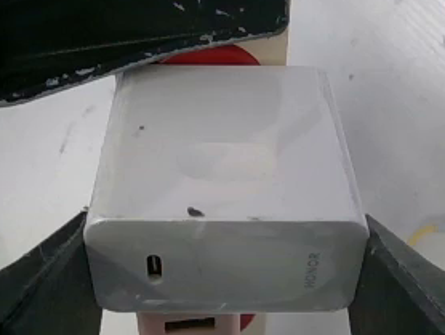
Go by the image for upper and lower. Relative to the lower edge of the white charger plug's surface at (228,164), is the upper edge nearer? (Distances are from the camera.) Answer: No.
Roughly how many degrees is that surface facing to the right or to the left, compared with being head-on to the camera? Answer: 2° right.
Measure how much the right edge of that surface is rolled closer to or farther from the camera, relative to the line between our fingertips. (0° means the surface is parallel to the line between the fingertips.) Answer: 2° farther.
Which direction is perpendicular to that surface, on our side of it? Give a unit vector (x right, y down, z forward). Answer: x=0.02, y=-0.72, z=-0.70
